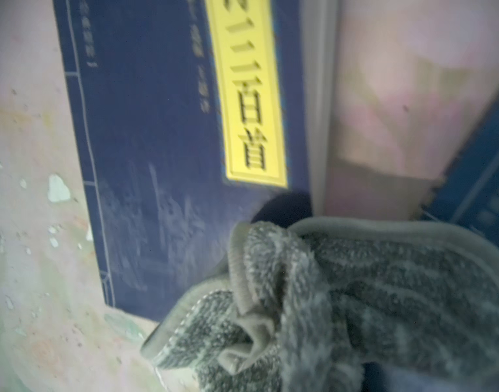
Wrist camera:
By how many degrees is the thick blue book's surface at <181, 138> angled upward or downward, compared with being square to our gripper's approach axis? up by 14 deg
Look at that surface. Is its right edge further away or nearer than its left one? nearer
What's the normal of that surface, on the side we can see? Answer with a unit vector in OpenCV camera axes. (-0.53, 0.19, -0.82)
